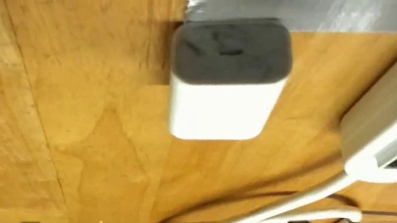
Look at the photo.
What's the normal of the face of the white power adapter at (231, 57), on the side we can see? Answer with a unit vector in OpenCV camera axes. (0.09, -0.50, -0.86)
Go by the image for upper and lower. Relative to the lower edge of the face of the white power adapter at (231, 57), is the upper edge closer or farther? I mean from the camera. farther
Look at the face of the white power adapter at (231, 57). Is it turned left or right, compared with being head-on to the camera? right
